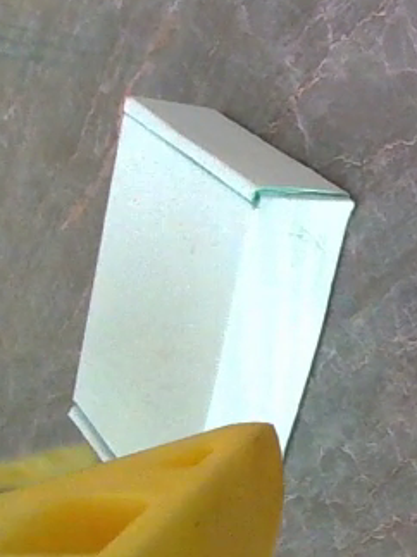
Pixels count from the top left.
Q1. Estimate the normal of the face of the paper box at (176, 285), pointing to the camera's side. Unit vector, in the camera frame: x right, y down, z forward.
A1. [-0.86, 0.09, -0.50]

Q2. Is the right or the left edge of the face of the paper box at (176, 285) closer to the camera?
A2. right

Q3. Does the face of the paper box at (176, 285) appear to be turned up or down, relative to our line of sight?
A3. down

